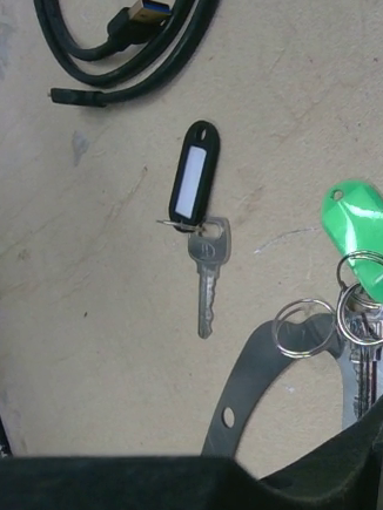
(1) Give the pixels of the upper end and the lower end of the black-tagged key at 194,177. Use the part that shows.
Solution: 206,121 and 182,231
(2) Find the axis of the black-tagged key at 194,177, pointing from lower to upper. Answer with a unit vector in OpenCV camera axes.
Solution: (0.20, -0.96, -0.19)
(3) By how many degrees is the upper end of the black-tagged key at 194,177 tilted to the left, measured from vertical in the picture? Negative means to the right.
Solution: -12
